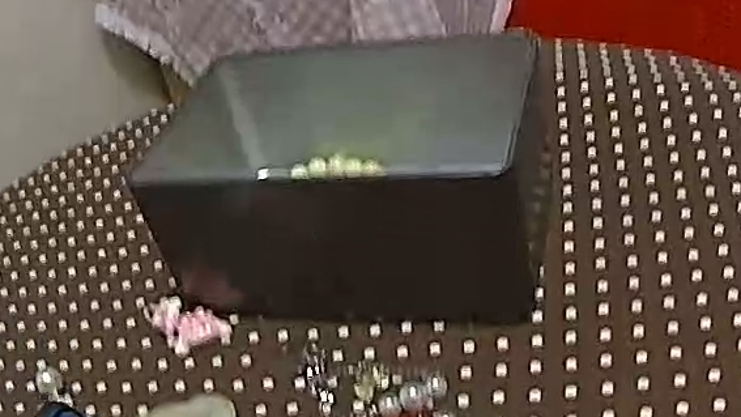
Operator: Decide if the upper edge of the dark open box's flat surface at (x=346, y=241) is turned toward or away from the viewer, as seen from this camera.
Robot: toward
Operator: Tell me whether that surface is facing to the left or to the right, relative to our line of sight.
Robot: left
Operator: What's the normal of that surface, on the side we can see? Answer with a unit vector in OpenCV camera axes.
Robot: [-0.24, 0.62, -0.74]
